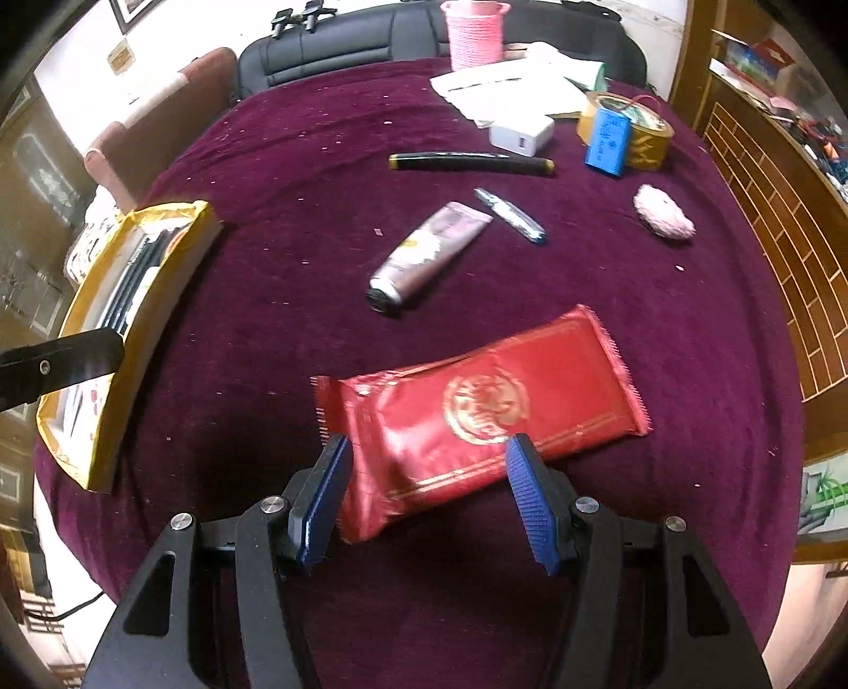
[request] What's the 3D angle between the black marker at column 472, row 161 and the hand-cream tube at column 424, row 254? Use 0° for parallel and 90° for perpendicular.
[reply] 61 degrees
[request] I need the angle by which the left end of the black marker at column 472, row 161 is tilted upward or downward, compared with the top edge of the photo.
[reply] up by 2 degrees
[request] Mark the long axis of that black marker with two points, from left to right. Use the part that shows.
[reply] column 388, row 162 and column 555, row 169
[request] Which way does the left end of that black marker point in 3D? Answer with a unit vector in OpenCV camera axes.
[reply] x=-0.99, y=-0.08, z=0.15
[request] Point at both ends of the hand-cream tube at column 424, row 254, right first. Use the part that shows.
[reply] column 481, row 204 and column 370, row 306
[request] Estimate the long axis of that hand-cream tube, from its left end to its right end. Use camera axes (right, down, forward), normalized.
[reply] x=0.61, y=-0.70, z=0.38
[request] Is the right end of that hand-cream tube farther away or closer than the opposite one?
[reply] farther away
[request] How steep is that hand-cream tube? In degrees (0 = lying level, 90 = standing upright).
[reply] 7 degrees
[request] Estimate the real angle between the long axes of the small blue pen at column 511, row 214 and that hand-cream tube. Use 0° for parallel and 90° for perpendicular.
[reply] 76 degrees
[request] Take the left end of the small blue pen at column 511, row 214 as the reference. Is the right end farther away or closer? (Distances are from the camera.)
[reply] closer
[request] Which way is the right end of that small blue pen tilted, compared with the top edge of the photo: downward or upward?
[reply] down
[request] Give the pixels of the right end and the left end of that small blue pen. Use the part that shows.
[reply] column 545, row 241 and column 474, row 189
